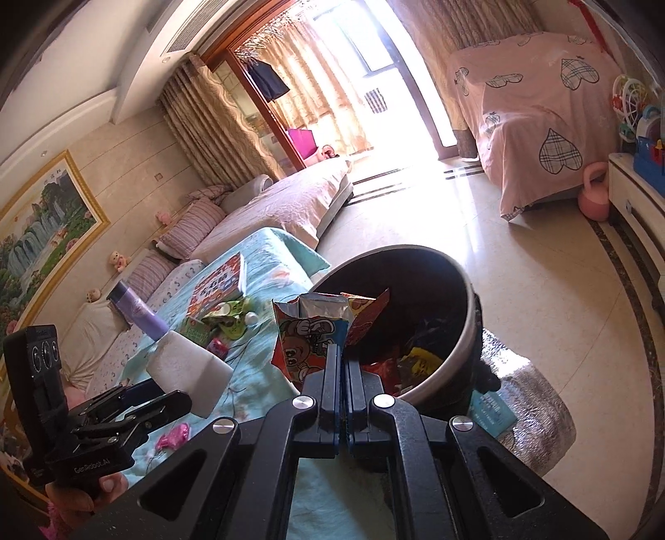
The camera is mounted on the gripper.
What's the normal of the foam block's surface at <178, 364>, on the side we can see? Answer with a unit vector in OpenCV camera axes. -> [-0.36, -0.60, -0.71]
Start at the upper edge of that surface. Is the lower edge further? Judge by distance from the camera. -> no
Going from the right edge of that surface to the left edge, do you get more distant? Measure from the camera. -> yes
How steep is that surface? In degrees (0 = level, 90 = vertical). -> 16 degrees
